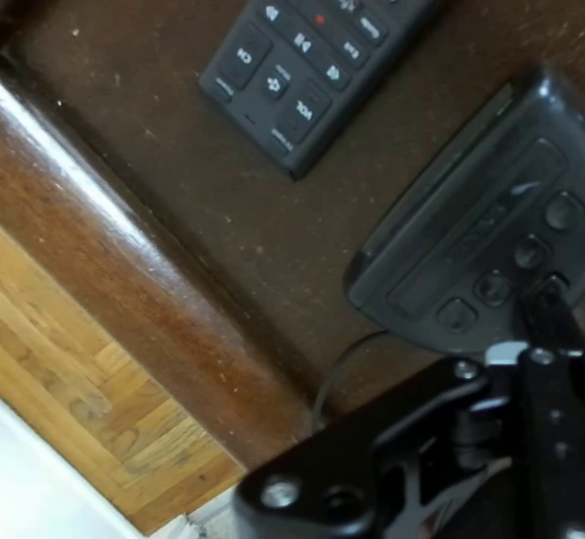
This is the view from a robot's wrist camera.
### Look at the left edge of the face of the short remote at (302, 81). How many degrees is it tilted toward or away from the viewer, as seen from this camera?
23° away

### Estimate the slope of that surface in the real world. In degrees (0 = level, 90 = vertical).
4°

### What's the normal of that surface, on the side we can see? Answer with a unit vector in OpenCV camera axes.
[-0.40, 0.39, -0.83]

